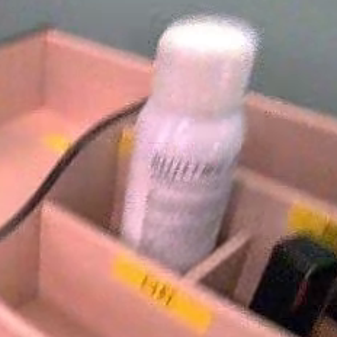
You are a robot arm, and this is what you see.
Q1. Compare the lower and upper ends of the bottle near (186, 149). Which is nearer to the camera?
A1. upper

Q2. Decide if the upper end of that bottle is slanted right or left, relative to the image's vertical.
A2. right

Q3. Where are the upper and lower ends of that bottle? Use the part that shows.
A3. (210, 16) and (163, 269)

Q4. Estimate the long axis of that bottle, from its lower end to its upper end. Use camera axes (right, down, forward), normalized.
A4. x=0.13, y=-0.91, z=-0.40

